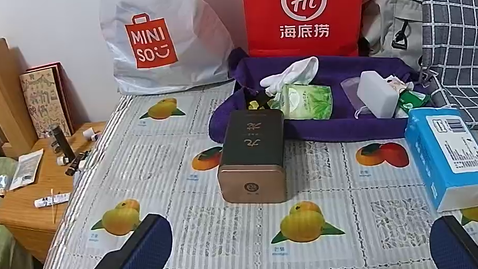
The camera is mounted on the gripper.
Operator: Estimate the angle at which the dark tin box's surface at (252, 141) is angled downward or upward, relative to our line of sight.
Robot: Up by 47°.
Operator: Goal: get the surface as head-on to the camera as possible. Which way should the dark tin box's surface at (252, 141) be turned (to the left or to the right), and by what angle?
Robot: Turn it right by 8°.
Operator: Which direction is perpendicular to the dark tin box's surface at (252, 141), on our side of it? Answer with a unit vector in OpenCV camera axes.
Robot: x=-0.12, y=-0.75, z=-0.65
